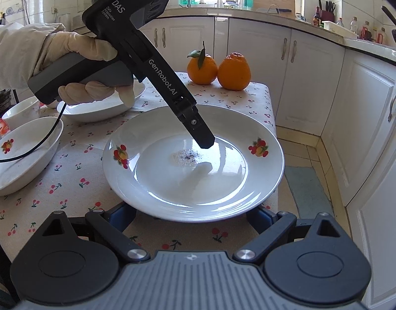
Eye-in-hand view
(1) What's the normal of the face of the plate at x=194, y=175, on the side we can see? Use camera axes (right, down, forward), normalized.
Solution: x=0.03, y=-0.75, z=-0.67
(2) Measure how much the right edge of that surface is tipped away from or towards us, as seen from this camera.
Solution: away from us by 2°
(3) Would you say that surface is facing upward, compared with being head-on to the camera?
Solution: yes
